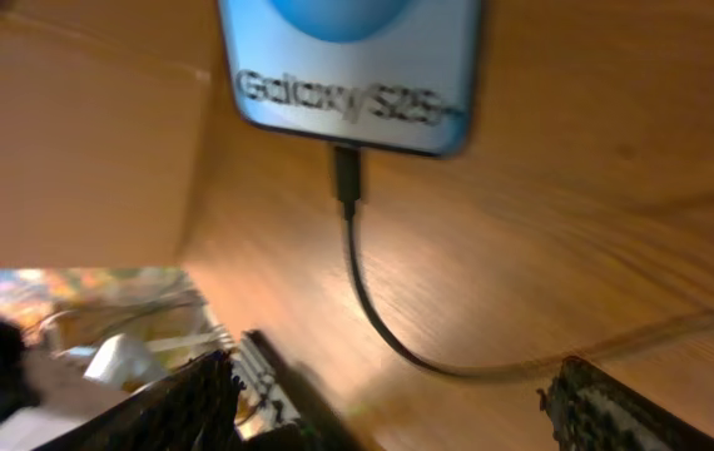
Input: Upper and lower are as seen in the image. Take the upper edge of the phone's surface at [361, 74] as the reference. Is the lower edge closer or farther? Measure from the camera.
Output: farther
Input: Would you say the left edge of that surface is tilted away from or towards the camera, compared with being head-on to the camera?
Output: away from the camera
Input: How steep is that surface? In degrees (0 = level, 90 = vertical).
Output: 32°
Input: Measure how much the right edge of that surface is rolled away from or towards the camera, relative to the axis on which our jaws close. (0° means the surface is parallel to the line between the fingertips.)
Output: 23° towards the camera
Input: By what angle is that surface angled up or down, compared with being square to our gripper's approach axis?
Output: 4° down
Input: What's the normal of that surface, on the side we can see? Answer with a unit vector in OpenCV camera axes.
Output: [-0.48, 0.43, -0.77]
